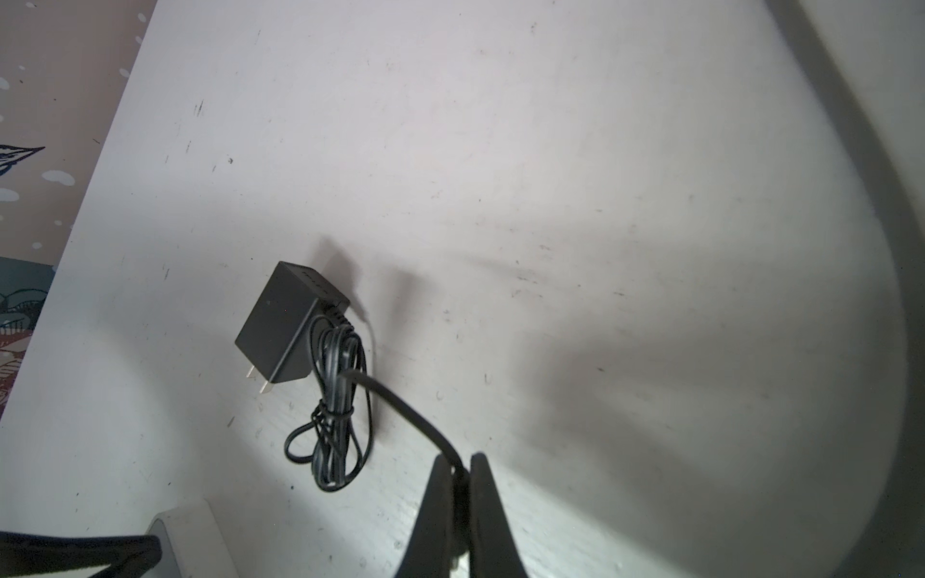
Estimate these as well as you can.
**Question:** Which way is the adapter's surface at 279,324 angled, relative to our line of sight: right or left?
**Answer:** left

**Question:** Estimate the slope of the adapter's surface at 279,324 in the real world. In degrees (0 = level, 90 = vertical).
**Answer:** 7°

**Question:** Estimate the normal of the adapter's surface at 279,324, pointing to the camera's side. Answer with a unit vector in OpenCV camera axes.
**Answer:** (-0.33, -0.13, -0.93)

